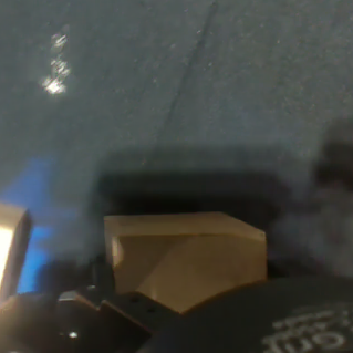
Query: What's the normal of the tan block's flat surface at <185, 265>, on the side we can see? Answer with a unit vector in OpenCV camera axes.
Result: (0.16, 0.08, -0.98)
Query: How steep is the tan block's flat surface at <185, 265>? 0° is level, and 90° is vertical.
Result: 4 degrees.
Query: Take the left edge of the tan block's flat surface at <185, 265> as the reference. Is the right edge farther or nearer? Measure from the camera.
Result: Farther.
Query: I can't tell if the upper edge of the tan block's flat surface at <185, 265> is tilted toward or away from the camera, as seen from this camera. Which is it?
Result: Toward the camera.
